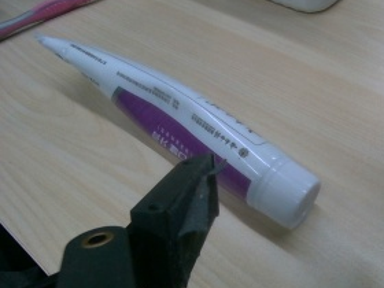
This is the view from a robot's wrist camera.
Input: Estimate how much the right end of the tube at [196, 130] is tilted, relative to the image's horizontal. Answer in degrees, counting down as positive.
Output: 33
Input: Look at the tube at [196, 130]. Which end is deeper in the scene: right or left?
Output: Left
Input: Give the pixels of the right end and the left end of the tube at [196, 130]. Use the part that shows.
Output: [312, 206] and [43, 29]
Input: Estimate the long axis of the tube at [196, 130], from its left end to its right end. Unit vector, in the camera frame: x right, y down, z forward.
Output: [0.66, 0.47, -0.58]
